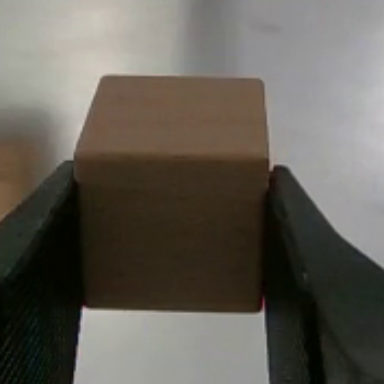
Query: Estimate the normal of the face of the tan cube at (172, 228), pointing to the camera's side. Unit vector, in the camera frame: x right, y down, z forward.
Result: [-0.02, 0.47, -0.88]
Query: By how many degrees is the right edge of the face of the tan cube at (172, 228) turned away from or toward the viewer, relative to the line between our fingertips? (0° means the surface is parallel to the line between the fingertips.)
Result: 1° away from the viewer.
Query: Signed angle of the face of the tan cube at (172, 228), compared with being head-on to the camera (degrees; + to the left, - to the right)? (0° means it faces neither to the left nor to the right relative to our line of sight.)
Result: 3
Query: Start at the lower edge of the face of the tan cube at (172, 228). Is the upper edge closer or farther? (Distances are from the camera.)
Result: Closer.
